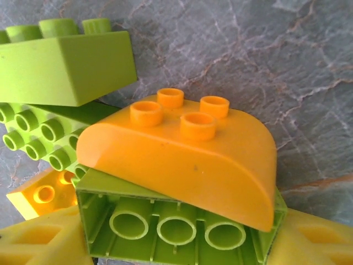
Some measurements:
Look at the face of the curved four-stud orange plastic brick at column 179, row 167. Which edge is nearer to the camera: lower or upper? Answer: upper
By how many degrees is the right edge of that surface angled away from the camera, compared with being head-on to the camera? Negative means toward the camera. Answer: -25
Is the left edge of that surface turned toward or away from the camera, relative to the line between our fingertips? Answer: away
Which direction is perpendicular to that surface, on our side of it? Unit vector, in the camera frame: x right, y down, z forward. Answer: (-0.39, 0.33, -0.86)
